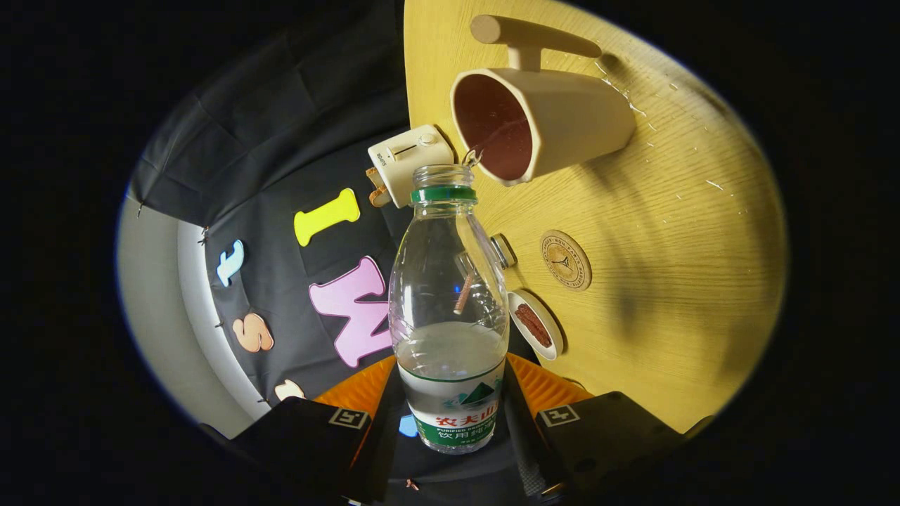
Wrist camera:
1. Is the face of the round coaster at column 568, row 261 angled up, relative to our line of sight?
no
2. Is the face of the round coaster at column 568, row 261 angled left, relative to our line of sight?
yes
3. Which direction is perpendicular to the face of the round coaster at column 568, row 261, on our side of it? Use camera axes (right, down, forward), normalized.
x=-0.89, y=0.45, z=-0.08
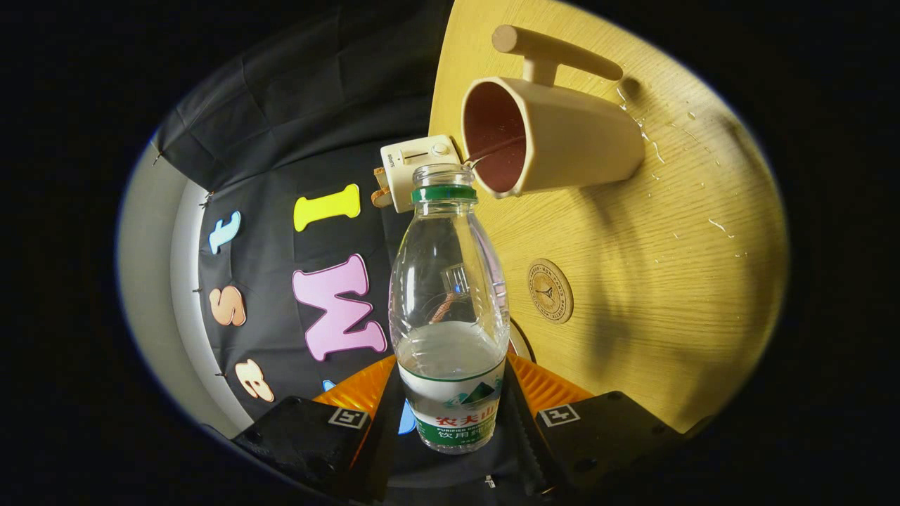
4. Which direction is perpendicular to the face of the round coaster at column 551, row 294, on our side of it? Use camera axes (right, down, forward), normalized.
x=-0.95, y=0.28, z=-0.12
